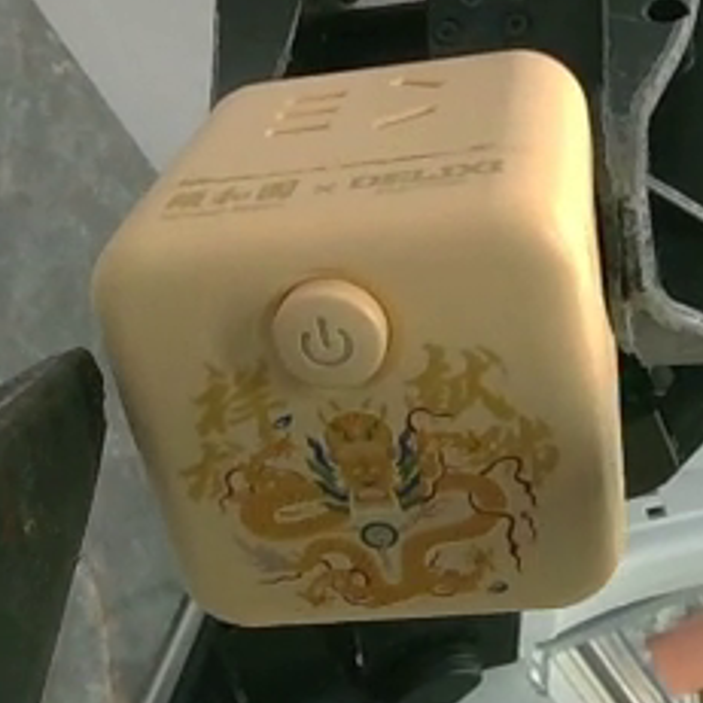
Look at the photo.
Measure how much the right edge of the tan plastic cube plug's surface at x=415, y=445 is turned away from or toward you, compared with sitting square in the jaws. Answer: 3° toward.
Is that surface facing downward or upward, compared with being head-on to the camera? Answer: Down.
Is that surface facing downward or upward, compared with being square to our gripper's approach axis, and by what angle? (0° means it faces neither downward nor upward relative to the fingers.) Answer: 26° up.
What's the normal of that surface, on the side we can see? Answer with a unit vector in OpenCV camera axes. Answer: [-0.13, 0.50, -0.86]
